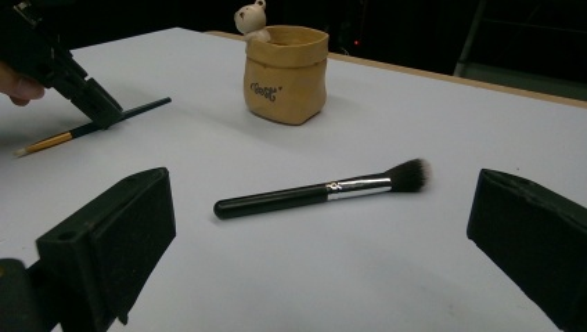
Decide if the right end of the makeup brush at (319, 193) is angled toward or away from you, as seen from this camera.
Away from me.
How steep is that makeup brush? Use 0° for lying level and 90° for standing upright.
1°.
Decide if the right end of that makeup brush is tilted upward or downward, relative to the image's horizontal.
Upward.
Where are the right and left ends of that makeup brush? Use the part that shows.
(431, 174) and (213, 211)
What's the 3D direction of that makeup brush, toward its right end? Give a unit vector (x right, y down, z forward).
(0.98, -0.15, 0.16)
